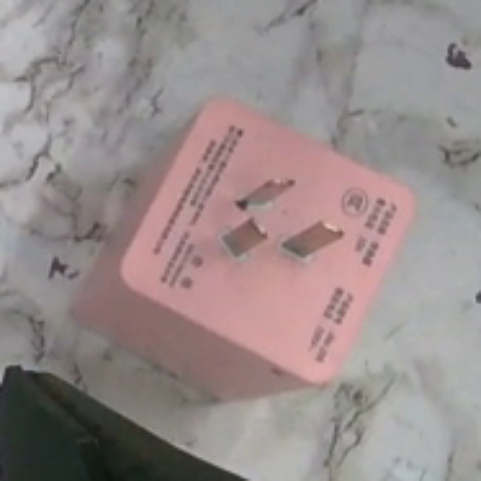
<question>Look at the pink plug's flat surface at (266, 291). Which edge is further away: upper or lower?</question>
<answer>upper</answer>
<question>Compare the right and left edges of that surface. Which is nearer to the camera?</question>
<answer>left</answer>
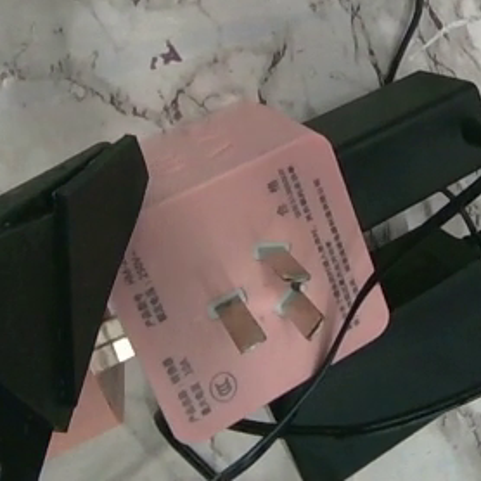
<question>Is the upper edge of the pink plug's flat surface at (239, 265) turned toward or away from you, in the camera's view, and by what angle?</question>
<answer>toward by 21°</answer>
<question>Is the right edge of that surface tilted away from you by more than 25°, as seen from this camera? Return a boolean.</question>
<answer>false</answer>
